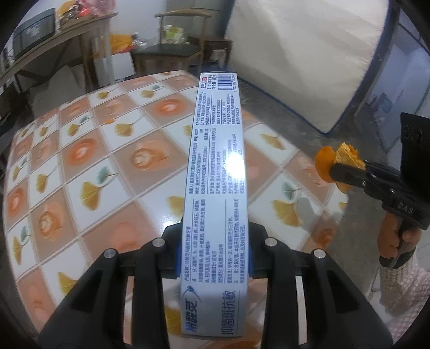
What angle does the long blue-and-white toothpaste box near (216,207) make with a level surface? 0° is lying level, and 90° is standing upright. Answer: 9°
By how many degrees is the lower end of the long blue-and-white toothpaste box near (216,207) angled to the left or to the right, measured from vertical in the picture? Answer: 1° to the left
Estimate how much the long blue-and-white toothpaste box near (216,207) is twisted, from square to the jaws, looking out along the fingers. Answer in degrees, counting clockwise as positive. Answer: 1
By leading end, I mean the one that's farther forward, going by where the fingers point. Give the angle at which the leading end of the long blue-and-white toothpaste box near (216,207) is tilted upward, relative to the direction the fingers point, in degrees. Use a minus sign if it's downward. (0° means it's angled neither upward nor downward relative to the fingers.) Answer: 48
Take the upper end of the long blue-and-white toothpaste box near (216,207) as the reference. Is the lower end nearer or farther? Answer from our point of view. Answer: nearer
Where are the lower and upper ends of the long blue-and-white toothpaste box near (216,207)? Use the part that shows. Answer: (214,339) and (217,71)
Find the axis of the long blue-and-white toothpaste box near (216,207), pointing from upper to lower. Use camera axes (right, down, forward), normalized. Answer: x=-0.01, y=0.90, z=-0.43
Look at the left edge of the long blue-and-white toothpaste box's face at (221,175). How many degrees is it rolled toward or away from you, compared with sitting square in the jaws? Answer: 1° away from me
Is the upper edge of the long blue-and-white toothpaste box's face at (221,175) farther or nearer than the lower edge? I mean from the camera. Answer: farther
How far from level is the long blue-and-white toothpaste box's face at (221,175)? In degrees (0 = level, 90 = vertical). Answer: 12°
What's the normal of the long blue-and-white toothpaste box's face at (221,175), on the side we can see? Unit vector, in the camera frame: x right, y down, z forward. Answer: x=0.00, y=-0.42, z=-0.91
